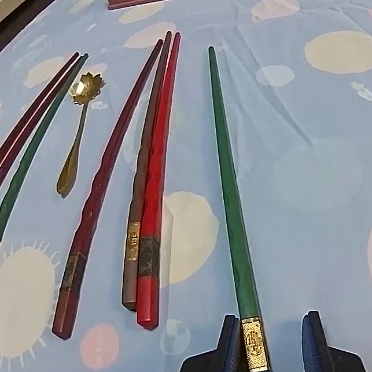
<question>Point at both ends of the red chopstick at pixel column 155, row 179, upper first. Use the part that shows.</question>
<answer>column 178, row 32 and column 146, row 329</answer>
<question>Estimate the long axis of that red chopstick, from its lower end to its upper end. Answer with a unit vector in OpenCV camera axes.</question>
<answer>x=0.02, y=-0.75, z=0.66</answer>
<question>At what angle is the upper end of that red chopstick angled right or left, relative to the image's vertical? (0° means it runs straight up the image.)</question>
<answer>6° right</answer>
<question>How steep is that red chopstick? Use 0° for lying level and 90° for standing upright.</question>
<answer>1°</answer>
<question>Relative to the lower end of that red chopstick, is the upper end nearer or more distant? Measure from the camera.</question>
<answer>more distant</answer>
